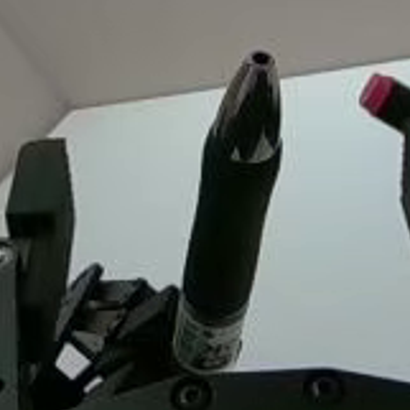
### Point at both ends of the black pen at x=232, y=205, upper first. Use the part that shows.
x=265, y=52 and x=196, y=371

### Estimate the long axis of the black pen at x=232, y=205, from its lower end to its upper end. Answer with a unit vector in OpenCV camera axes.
[0.13, -0.66, -0.74]

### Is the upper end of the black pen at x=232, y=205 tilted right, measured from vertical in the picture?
yes

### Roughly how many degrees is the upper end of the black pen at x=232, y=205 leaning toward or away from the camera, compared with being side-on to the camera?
49° toward

